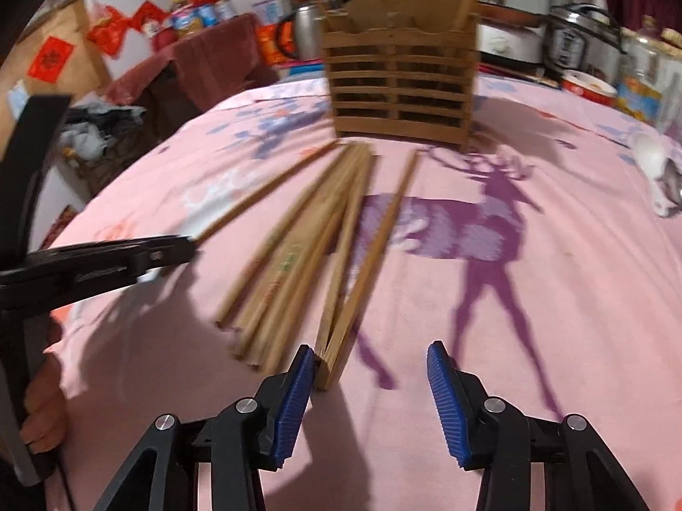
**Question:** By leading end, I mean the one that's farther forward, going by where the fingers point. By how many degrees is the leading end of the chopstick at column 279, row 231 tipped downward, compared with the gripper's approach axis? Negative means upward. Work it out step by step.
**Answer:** Ends: upper column 352, row 144; lower column 215, row 324
Axis, lower to upper (right, down, forward): [0.39, -0.71, 0.59]
Fingers: [0.11, -0.18, 0.98]
Result: -38

